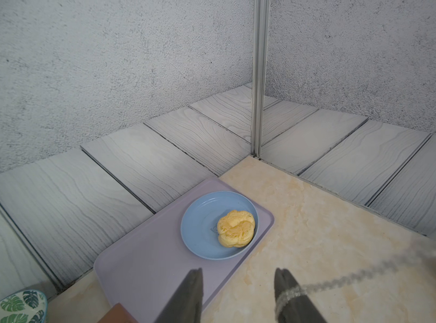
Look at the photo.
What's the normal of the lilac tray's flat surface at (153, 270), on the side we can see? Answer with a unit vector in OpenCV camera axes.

x=-0.06, y=-0.79, z=-0.61

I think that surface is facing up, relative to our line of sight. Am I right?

Yes

